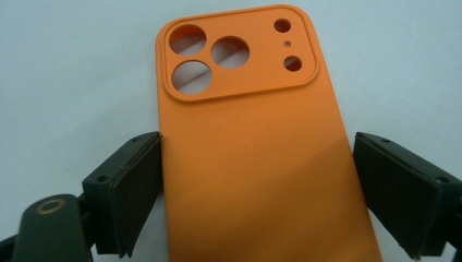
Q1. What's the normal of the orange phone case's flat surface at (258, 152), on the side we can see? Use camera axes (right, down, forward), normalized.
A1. (-0.02, -0.25, -0.97)

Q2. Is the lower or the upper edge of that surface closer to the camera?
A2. Lower

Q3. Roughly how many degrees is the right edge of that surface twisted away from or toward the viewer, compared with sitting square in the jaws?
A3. Toward by 1 deg

